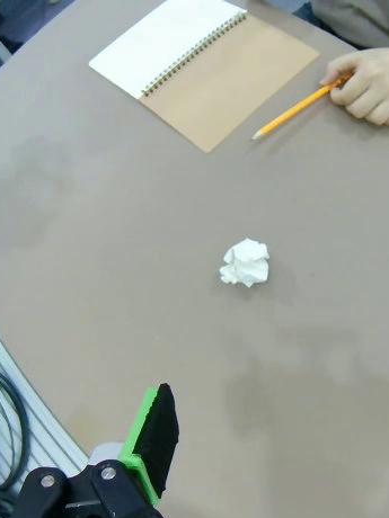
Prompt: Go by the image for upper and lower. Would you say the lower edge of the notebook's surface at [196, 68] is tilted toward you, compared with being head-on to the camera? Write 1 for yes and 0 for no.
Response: 1

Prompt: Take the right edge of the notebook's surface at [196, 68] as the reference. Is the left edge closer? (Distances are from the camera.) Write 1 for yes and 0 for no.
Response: 0

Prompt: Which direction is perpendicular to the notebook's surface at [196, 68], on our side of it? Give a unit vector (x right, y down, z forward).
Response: [-0.27, -0.25, -0.93]

